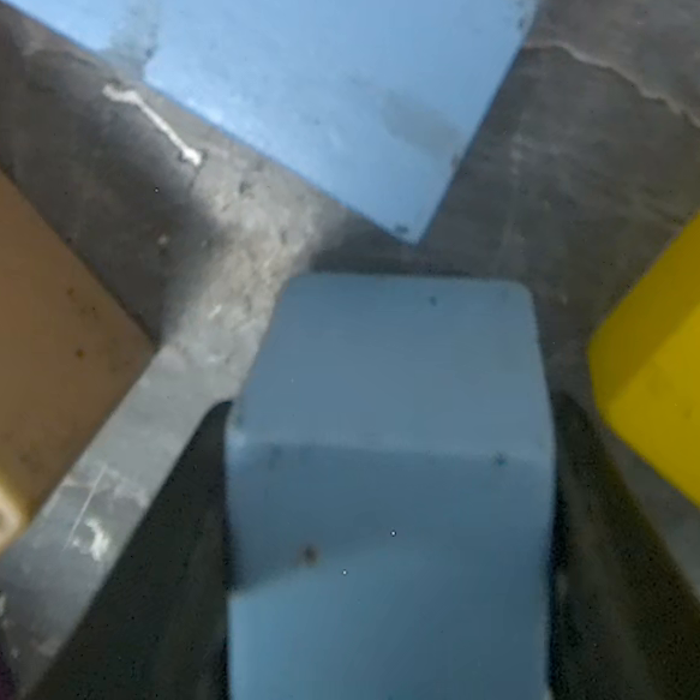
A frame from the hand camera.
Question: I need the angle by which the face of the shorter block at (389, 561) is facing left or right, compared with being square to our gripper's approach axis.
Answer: 4° left.

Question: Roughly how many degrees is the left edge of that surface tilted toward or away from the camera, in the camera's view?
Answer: 5° away from the camera.

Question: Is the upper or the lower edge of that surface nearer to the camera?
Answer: The upper edge.

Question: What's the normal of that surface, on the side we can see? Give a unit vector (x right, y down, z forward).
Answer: (-0.11, 0.50, -0.86)

